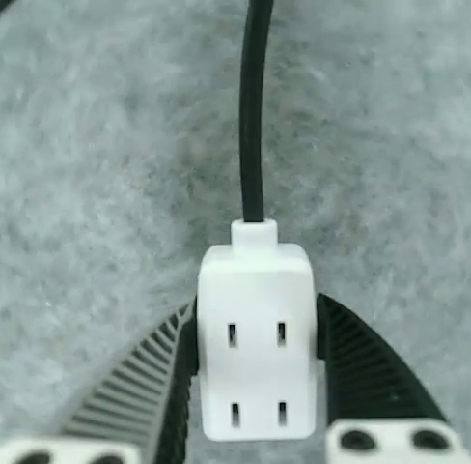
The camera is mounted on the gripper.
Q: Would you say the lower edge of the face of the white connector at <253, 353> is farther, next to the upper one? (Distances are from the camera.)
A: yes
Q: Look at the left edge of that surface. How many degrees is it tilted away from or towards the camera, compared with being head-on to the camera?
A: 1° away from the camera
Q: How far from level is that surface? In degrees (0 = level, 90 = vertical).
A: 1°
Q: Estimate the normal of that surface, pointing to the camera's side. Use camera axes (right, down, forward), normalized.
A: [-0.06, 0.13, -0.99]
